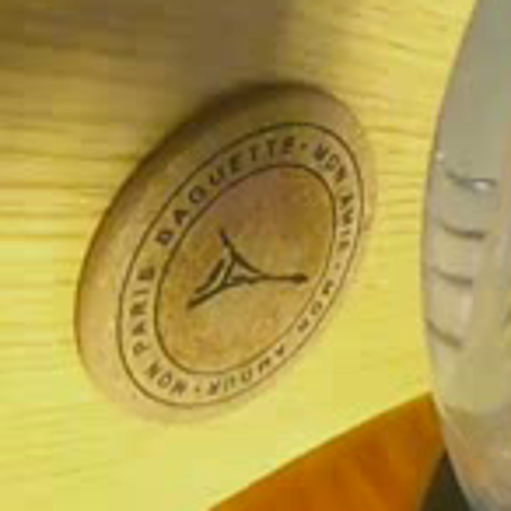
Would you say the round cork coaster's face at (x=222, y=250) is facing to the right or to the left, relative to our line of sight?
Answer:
Right
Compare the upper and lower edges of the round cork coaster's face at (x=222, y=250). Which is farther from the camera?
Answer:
Lower
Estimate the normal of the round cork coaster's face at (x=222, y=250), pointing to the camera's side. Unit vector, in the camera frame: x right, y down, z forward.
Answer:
[0.73, 0.39, -0.56]
